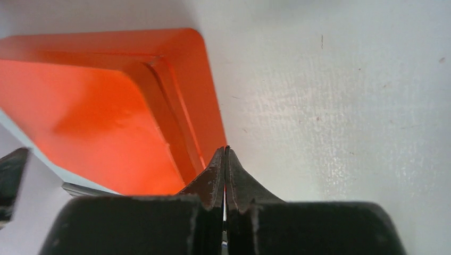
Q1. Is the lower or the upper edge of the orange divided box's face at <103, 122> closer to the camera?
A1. Upper.

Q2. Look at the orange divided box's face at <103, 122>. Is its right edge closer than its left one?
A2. Yep.

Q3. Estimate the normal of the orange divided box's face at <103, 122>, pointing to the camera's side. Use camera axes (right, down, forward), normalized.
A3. (-0.45, 0.61, -0.66)

